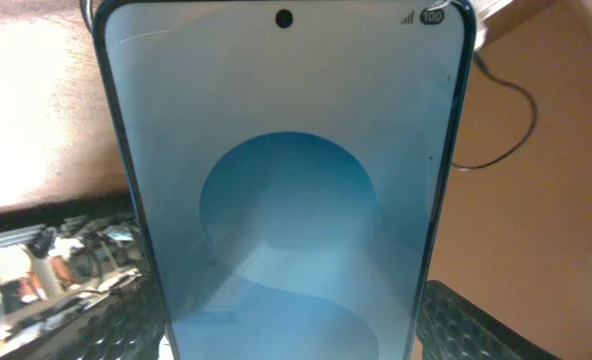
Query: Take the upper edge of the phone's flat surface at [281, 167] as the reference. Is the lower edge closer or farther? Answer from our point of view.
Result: Farther
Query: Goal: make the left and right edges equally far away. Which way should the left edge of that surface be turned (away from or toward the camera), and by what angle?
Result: Turn it 3 degrees toward the camera
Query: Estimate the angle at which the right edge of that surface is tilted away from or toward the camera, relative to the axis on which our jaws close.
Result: 0 degrees
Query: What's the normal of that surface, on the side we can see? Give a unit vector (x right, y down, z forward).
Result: x=0.00, y=0.39, z=-0.92
